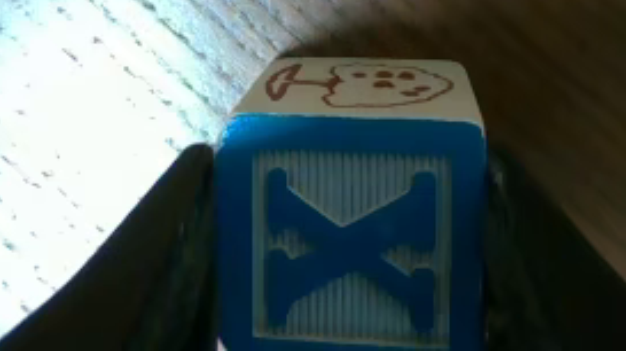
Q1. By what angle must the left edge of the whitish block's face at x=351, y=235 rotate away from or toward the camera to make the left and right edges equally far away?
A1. Turn it 3 degrees toward the camera.

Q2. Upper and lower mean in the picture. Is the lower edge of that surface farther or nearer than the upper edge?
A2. Farther.

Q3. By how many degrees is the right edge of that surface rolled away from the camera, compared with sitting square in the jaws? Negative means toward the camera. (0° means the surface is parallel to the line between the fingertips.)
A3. -3

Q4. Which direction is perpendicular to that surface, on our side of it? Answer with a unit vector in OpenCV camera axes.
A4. x=-0.09, y=0.34, z=-0.94

